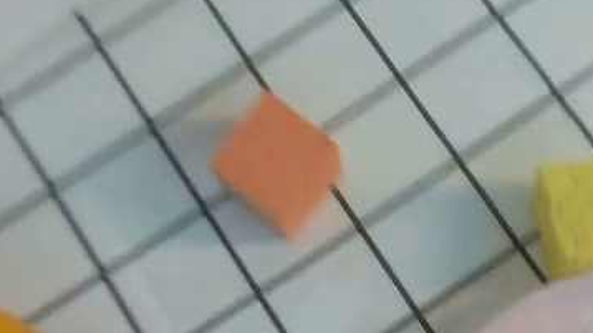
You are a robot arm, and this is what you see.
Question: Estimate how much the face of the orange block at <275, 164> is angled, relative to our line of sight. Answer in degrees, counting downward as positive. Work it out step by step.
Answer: Normal (right, down, forward): (-0.12, -0.21, -0.97)
Result: -12

